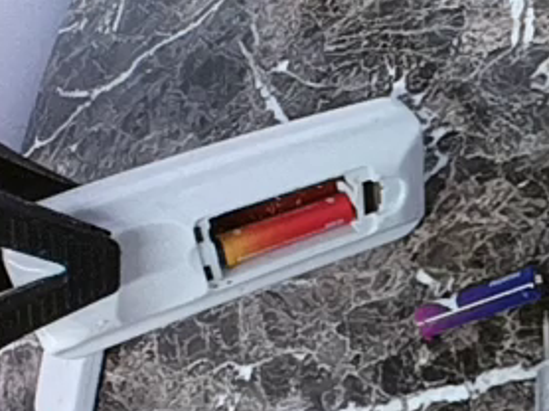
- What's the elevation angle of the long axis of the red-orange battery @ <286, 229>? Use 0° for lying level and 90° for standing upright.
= 48°
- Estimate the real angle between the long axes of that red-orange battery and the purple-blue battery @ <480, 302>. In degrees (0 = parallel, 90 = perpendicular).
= 56°
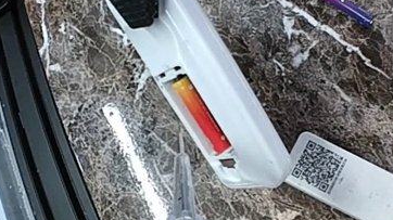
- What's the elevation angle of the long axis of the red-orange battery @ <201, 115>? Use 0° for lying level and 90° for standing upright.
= 37°
